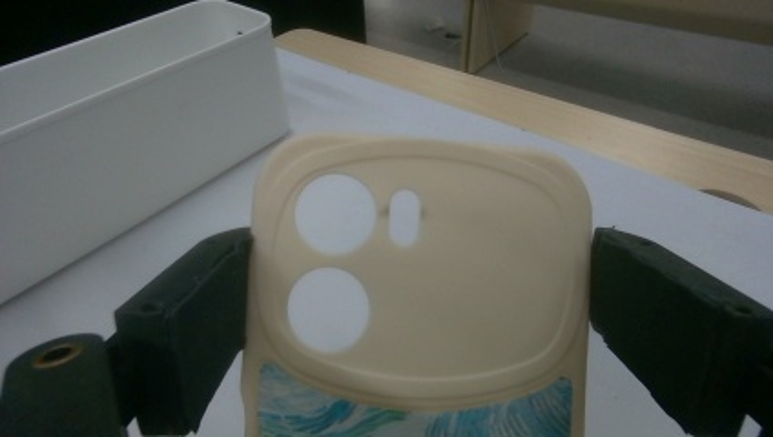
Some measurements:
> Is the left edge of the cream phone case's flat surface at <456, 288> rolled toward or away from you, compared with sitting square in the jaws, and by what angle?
0°
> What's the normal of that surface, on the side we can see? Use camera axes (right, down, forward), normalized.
(0.01, 0.02, -1.00)
